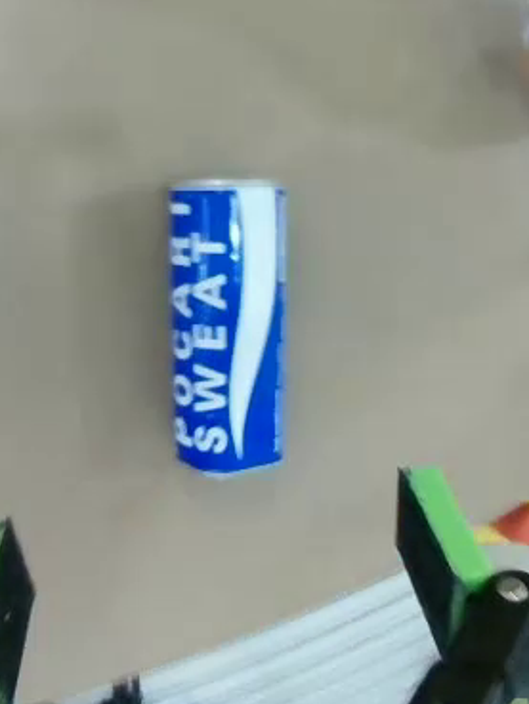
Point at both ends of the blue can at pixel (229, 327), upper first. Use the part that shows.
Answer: (229, 180) and (228, 474)
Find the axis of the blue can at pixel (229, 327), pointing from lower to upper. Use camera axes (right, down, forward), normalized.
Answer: x=0.02, y=-0.97, z=-0.24
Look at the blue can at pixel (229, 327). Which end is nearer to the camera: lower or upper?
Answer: upper
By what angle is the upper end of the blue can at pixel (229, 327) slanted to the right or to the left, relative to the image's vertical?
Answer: 0 deg
